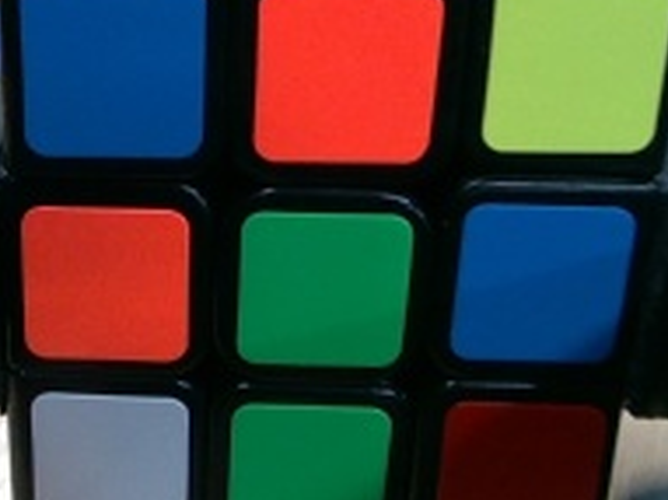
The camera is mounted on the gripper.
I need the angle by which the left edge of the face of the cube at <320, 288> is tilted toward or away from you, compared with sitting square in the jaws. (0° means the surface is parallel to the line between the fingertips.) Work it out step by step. Normal (right, down, forward): x=0.09, y=0.40, z=-0.91
Line between the fingertips: x=0.99, y=-0.02, z=0.16
Result: 4 degrees away
